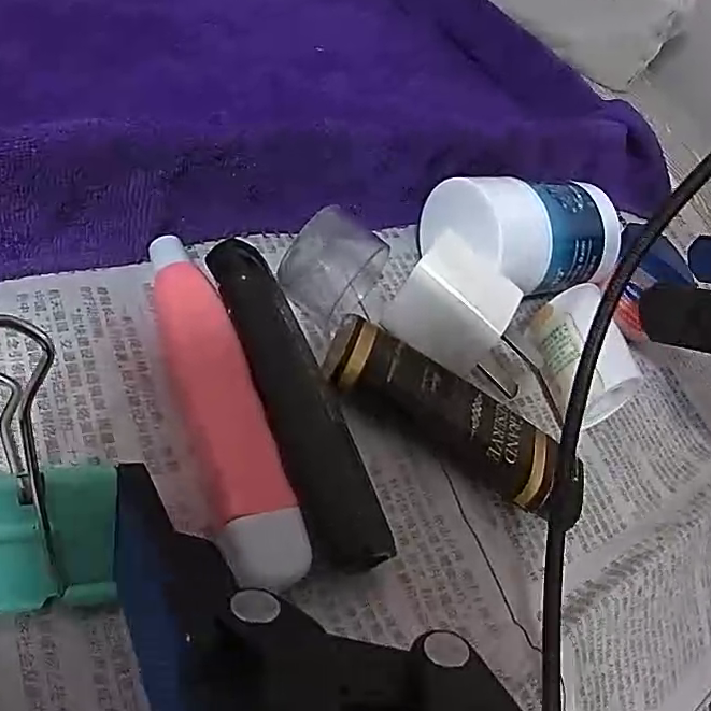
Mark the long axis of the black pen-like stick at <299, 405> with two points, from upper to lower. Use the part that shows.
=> <225, 240> and <360, 573>
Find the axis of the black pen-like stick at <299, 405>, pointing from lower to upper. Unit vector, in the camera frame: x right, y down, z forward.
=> [-0.42, -0.82, 0.39]
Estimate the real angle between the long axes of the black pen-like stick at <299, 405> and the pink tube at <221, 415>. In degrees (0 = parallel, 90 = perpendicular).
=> 2 degrees
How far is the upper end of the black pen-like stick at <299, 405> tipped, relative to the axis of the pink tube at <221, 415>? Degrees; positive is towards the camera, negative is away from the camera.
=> 2
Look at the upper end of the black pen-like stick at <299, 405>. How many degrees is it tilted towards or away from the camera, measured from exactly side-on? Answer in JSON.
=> {"direction": "away", "degrees": 23}
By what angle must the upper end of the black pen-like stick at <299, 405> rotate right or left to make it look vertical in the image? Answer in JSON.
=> {"turn": "right", "degrees": 22}
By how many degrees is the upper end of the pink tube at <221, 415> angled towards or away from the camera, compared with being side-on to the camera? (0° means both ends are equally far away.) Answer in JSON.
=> {"direction": "away", "degrees": 27}
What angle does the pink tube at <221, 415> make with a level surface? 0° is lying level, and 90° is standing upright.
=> 1 degree
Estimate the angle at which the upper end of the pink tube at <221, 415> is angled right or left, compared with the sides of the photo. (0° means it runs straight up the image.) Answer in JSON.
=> {"direction": "left", "degrees": 18}
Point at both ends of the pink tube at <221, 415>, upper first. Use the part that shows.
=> <157, 240> and <274, 593>
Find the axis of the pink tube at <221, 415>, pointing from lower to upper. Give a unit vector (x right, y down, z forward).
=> [-0.41, -0.81, 0.42]
